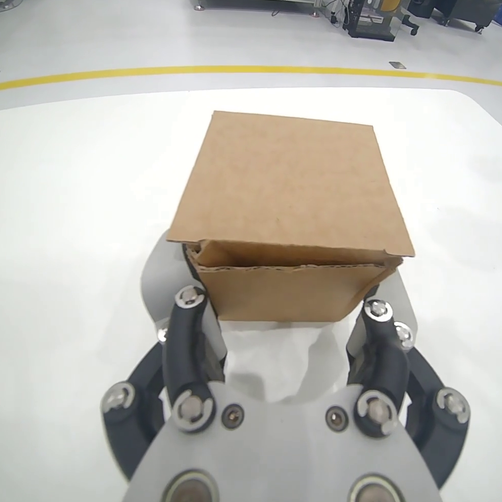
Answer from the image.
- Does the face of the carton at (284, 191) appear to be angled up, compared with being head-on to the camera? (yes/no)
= yes
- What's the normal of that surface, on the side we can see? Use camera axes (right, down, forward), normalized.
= x=-0.04, y=-0.53, z=-0.85
